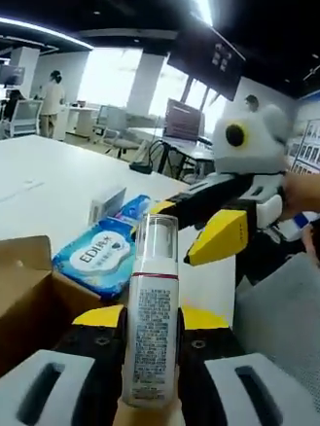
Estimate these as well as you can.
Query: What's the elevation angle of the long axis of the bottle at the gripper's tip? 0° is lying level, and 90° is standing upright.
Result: 28 deg
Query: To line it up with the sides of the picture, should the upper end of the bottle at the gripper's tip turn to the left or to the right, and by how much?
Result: Turn it to the left by 4 deg
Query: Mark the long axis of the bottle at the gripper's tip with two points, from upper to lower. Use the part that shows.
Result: [159, 214] and [146, 408]
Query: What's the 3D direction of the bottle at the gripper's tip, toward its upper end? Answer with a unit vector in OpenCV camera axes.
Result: x=0.04, y=-0.83, z=0.55
